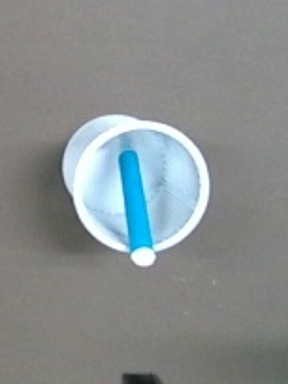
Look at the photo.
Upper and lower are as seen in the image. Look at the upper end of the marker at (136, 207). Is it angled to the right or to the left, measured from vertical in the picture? to the left
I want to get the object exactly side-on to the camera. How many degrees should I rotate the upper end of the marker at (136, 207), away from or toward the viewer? turn it 38 degrees toward the viewer
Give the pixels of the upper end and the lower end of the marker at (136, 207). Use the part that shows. (126, 149) and (145, 266)
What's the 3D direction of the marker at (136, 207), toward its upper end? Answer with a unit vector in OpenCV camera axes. (-0.12, -0.77, 0.63)
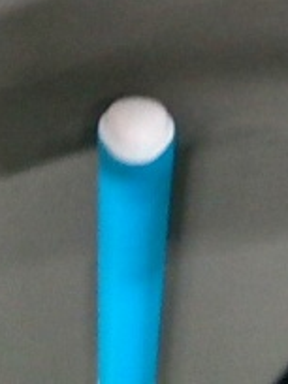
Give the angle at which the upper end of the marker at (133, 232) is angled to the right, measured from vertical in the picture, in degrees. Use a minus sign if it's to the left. 2
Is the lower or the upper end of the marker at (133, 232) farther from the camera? the lower end
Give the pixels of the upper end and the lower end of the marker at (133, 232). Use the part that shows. (138, 98) and (127, 383)
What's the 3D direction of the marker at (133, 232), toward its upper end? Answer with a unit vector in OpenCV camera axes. (0.03, -0.65, -0.76)
